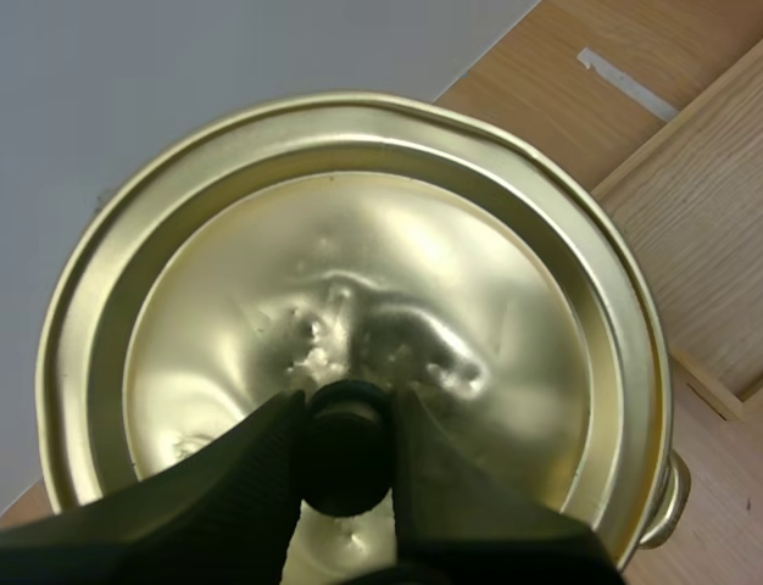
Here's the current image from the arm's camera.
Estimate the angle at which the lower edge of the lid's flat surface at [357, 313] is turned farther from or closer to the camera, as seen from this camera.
5 degrees farther from the camera
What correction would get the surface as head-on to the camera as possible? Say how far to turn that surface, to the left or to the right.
Turn it 6 degrees to the right
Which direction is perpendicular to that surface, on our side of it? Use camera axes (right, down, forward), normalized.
x=-0.05, y=0.04, z=-1.00
